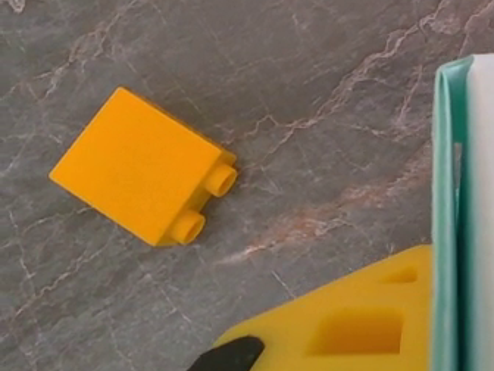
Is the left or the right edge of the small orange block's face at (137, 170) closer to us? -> Right.
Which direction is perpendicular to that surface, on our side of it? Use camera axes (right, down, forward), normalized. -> [-0.29, -0.07, -0.95]
